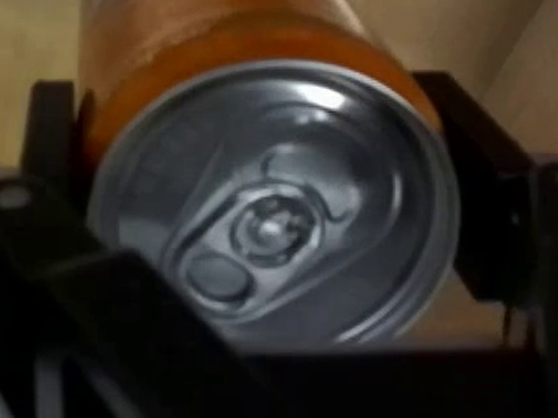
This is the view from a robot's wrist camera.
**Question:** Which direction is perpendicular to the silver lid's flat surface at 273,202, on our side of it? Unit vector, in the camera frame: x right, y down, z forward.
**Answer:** x=0.21, y=0.42, z=-0.88

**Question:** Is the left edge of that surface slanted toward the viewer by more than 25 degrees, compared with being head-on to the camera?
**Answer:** no

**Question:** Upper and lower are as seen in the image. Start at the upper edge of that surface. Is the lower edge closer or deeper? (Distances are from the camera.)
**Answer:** deeper

